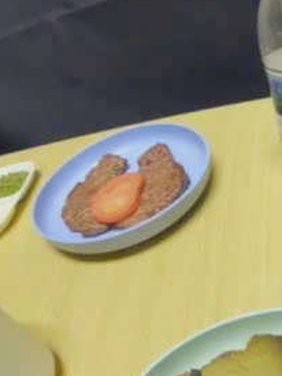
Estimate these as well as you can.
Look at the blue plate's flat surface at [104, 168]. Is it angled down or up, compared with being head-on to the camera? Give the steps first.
Normal (right, down, forward): [-0.39, -0.74, -0.55]
Result: Up

